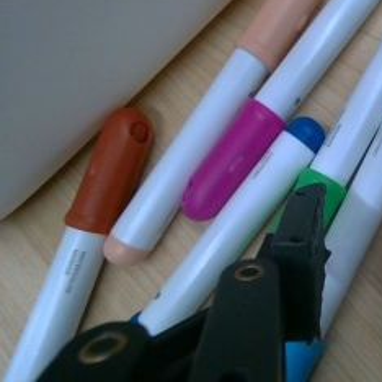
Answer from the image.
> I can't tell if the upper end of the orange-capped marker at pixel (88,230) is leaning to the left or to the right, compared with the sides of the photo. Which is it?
to the right
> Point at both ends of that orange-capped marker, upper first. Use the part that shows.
(133,108) and (31,379)
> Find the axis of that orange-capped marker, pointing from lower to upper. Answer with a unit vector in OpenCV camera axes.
[0.30, -0.95, -0.05]
